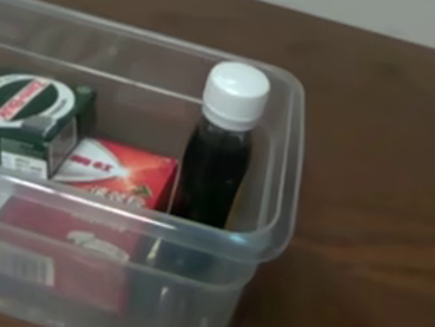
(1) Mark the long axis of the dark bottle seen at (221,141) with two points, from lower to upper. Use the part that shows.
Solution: (200,222) and (242,63)
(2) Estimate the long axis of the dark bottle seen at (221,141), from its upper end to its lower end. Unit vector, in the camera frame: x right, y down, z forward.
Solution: x=-0.22, y=0.82, z=0.53
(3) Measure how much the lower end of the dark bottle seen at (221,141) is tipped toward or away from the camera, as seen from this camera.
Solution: away from the camera by 31 degrees
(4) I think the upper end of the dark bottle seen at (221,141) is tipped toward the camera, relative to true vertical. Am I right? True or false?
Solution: false
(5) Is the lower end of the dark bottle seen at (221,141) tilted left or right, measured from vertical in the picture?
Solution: left
